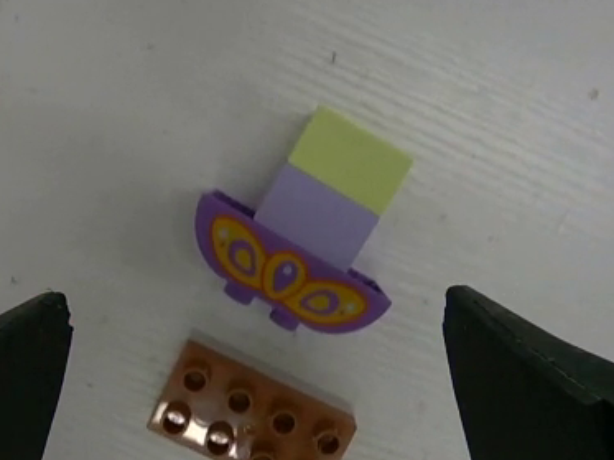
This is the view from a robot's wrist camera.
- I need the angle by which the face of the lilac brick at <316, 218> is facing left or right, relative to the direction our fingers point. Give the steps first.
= Normal (right, down, forward): x=0.03, y=0.11, z=-0.99
Fingers: x=-0.03, y=-0.78, z=0.63
Result: 0°
